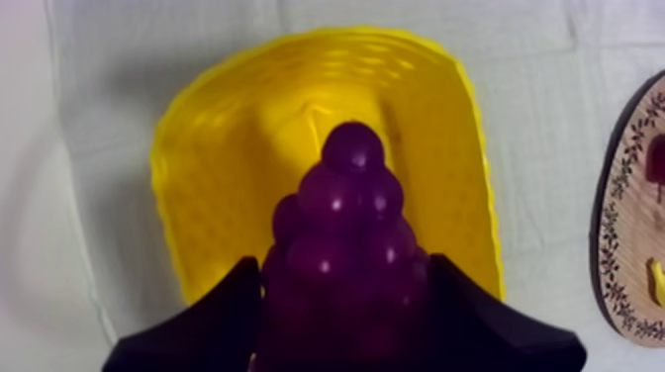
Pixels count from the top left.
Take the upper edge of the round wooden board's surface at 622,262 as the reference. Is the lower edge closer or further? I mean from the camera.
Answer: Further.
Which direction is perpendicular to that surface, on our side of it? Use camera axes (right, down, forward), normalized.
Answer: x=0.00, y=0.08, z=-1.00
